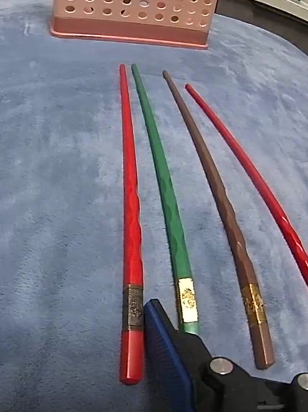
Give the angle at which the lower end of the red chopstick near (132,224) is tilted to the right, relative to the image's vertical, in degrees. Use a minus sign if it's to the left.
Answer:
2
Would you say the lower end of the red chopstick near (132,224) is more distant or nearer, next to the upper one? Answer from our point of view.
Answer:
nearer
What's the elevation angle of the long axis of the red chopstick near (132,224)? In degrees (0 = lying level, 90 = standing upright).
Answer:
1 deg
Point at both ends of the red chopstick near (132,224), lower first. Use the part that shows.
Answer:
(130,384) and (121,64)
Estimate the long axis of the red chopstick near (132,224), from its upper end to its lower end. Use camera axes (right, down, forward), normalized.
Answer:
(0.07, 0.77, -0.64)
